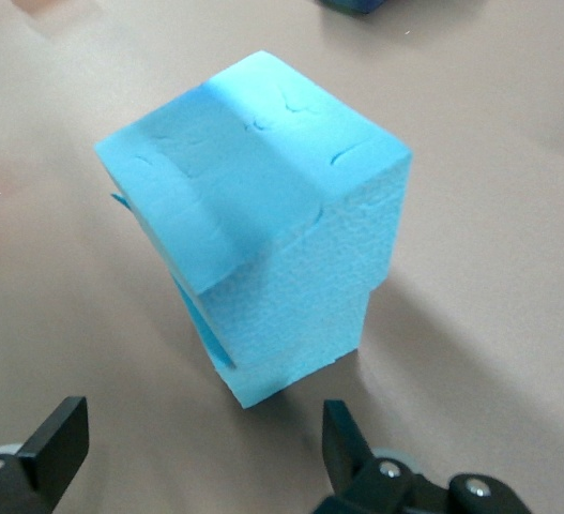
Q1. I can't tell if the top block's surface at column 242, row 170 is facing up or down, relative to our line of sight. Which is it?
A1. up

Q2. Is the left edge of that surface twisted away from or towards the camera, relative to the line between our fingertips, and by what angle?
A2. away by 10°

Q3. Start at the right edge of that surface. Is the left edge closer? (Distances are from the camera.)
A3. nope

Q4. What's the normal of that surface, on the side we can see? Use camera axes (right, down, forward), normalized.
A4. x=-0.08, y=-0.50, z=-0.86

